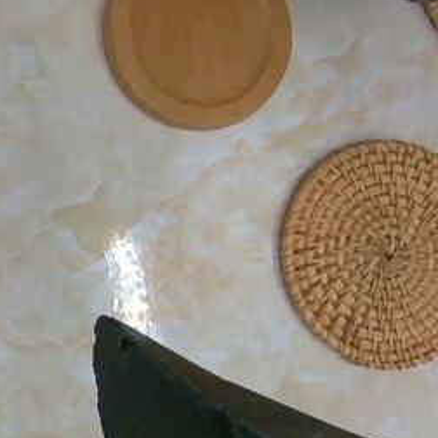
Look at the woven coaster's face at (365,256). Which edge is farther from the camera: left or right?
the right edge
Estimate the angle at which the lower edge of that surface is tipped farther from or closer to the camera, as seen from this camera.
2° closer to the camera
